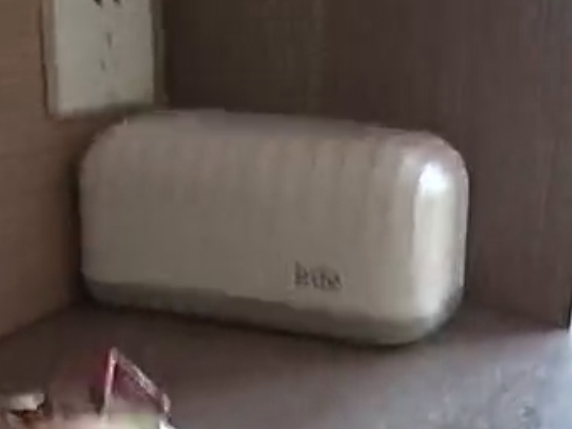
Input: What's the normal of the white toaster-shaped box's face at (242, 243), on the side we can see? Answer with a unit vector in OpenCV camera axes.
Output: x=-0.36, y=0.10, z=-0.93
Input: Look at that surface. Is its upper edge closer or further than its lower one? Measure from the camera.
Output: closer
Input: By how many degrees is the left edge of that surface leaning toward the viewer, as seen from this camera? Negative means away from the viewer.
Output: -23
